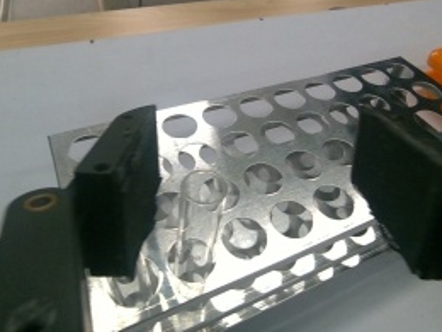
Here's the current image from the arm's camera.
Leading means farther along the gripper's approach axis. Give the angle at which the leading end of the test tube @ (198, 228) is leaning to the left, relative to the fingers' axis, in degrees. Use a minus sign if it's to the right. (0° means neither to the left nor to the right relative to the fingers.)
-11

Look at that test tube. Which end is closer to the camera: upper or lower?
the lower end

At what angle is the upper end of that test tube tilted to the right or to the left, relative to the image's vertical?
13° to the right

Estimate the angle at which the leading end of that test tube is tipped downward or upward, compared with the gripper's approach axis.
28° upward

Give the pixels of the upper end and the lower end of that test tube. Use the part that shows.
(211, 171) and (184, 289)

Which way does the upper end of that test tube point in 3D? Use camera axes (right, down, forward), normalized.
(0.17, -0.77, 0.61)

